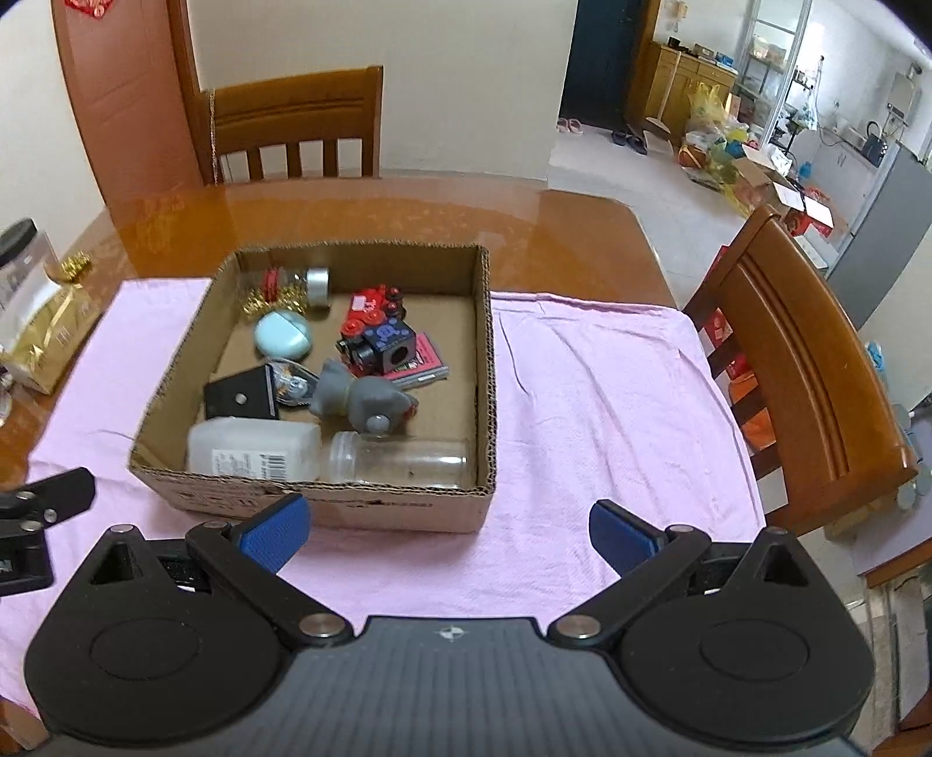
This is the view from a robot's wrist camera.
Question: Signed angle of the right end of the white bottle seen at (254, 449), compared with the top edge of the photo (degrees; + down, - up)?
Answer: 2

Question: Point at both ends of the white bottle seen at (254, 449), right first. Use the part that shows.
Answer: (320, 451) and (188, 447)

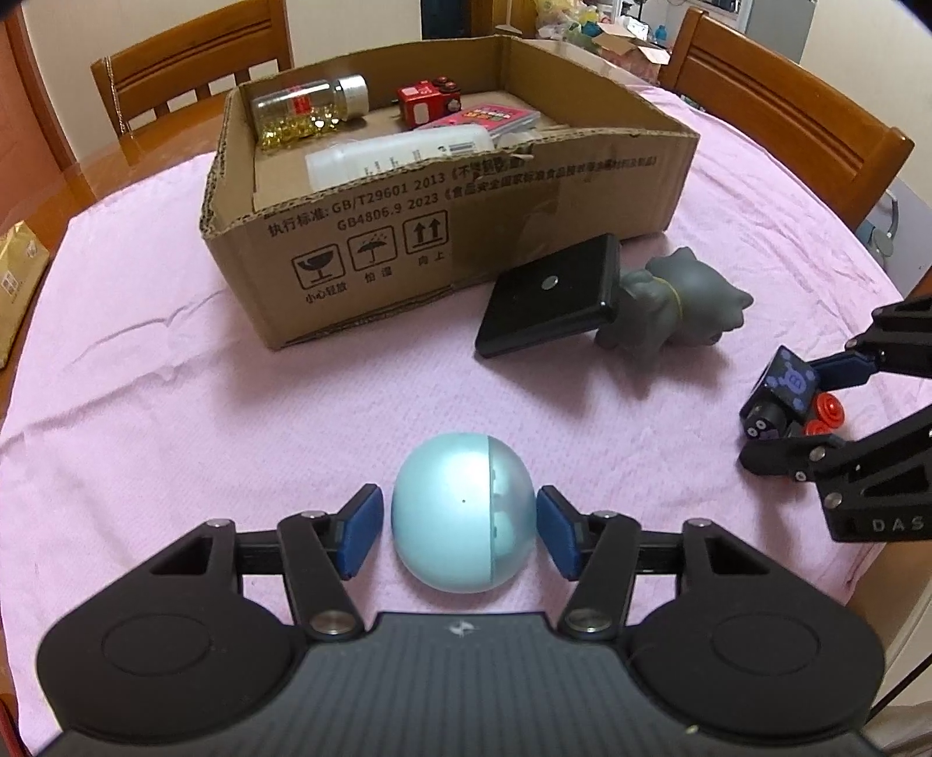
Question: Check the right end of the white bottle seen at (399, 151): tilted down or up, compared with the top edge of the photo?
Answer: up

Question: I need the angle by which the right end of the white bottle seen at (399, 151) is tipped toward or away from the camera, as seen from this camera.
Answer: 15° away from the camera

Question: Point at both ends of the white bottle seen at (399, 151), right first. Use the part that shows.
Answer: (492, 135) and (308, 174)

